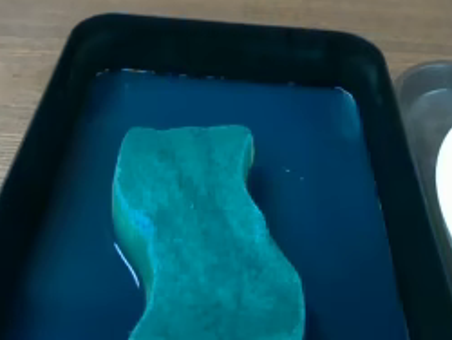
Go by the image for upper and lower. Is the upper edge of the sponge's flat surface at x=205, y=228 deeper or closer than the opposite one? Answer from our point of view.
Deeper.
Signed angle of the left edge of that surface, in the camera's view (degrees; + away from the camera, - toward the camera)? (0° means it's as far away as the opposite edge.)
-2
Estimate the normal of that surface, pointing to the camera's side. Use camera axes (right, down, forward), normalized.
[0.05, -0.65, -0.76]
